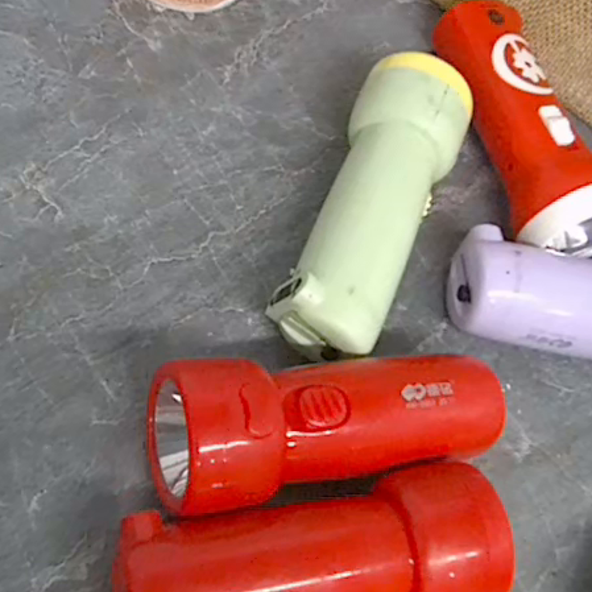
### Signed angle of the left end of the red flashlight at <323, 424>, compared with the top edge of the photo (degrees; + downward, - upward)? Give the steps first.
Ends: left <148, 451>; right <504, 396>
Result: 9

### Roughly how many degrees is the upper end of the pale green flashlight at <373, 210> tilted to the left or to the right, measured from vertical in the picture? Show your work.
Ends: upper <434, 55>; lower <313, 358>
Result: 22° to the right.

